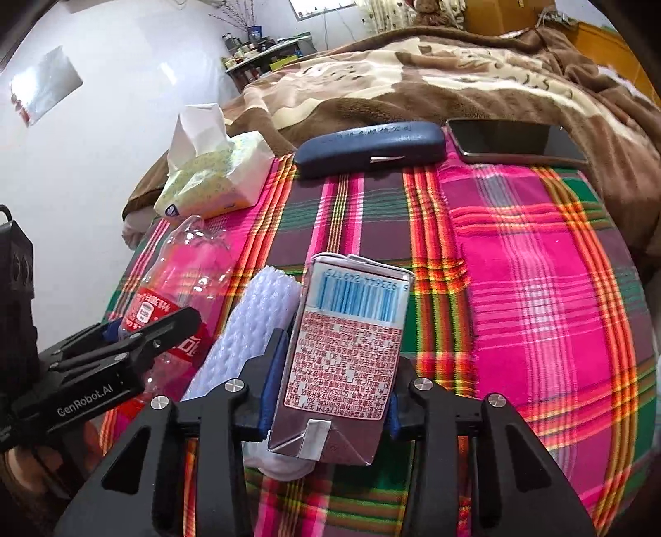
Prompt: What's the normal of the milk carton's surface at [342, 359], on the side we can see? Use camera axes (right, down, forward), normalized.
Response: [0.00, -0.24, -0.97]

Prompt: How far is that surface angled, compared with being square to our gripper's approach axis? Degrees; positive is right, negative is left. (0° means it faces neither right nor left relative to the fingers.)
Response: -2

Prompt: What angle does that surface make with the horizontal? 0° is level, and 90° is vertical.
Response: 28°

